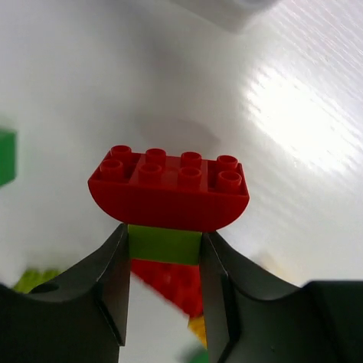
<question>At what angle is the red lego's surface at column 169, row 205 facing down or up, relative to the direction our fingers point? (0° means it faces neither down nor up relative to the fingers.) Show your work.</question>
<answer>Normal (right, down, forward): x=-0.07, y=0.55, z=-0.83
Fingers: x=-0.03, y=-0.74, z=0.67
Result: Up by 14°</answer>
